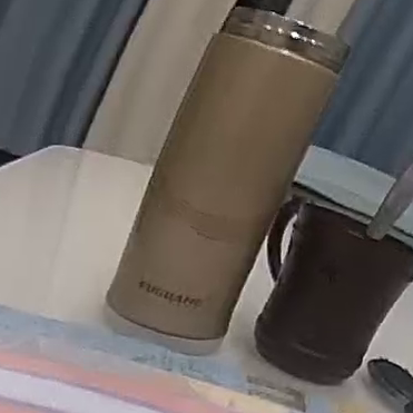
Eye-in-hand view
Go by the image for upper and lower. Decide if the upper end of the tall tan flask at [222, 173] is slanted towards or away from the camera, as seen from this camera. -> towards the camera
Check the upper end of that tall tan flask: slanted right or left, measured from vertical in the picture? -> right
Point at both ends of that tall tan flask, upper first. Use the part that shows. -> [297, 21] and [158, 332]
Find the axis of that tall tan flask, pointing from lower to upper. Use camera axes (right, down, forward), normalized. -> x=0.34, y=-0.92, z=-0.20
